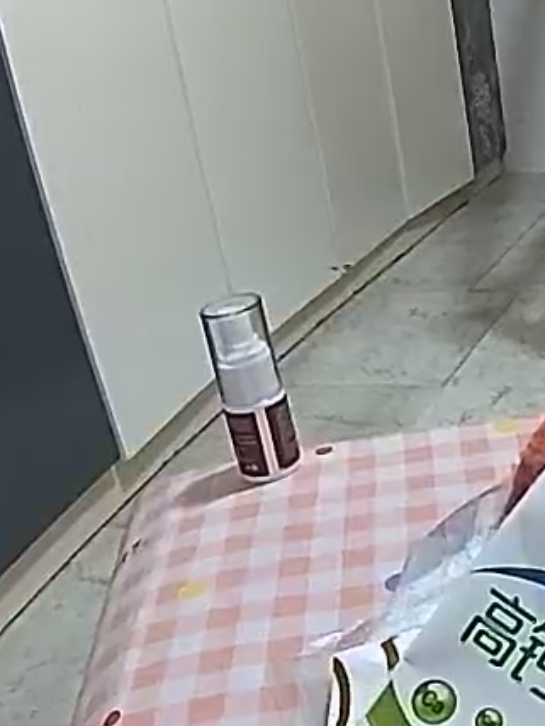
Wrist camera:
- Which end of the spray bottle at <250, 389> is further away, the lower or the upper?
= Lower.
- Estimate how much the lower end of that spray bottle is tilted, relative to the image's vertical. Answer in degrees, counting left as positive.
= -15
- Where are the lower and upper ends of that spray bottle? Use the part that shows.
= <274, 479> and <227, 299>
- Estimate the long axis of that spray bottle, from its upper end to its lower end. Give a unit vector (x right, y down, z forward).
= [0.24, 0.95, 0.20]
